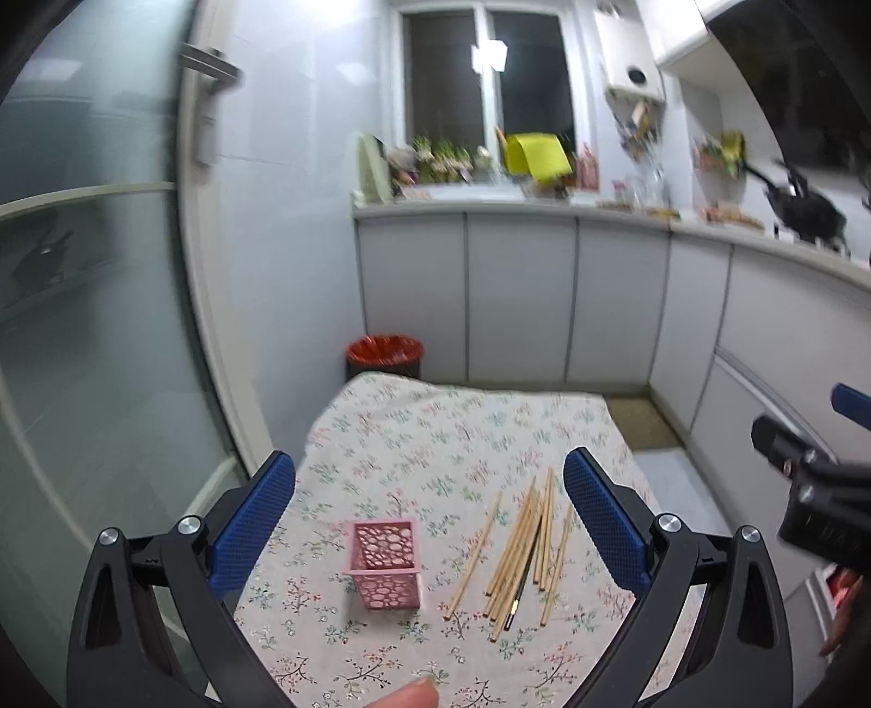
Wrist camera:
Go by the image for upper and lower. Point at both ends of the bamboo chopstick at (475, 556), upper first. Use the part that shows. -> (500, 491) and (446, 620)
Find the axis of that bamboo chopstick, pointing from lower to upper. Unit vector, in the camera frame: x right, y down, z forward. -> [0.38, -0.38, 0.84]
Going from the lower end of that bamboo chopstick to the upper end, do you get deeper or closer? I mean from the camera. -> deeper
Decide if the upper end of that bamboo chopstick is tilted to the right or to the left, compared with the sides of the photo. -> to the right
